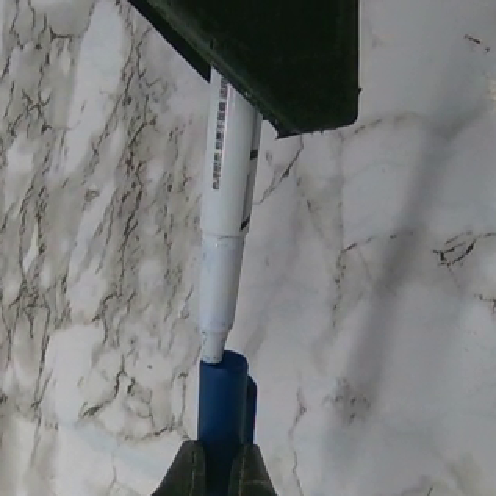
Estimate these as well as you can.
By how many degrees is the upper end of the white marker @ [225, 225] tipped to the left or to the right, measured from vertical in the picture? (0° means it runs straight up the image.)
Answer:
5 deg right.
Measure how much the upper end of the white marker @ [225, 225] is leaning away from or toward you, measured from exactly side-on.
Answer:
19 deg toward.
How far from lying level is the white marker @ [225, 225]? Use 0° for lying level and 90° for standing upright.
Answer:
29 deg.
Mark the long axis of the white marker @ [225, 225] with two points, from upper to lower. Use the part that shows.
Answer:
[238, 73] and [213, 362]
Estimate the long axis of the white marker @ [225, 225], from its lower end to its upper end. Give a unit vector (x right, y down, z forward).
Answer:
[0.10, -0.94, -0.33]
